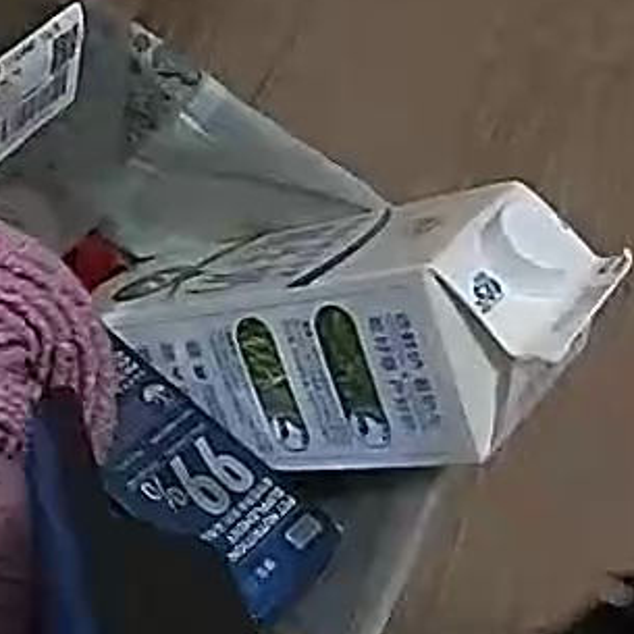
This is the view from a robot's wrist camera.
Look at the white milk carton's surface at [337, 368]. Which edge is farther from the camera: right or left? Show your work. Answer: Normal (right, down, forward): (-0.55, 0.44, -0.71)
Result: The left edge.
